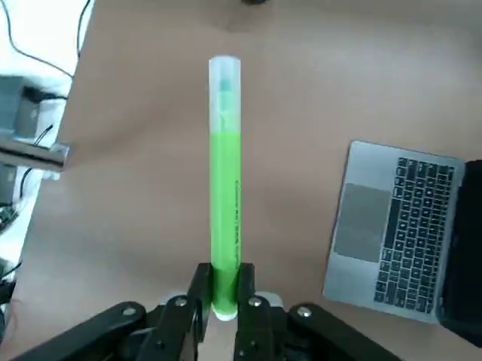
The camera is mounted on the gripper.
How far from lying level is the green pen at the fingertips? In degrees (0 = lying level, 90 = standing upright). 8°
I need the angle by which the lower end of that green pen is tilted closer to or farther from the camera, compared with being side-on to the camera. farther from the camera by 4°
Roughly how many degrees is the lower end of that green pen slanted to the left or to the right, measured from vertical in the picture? to the right by 1°
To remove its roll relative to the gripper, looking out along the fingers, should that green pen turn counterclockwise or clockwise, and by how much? 0°
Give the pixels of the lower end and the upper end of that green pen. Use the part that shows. (227, 320) and (224, 56)
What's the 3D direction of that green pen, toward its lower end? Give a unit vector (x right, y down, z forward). [0.01, 1.00, 0.04]
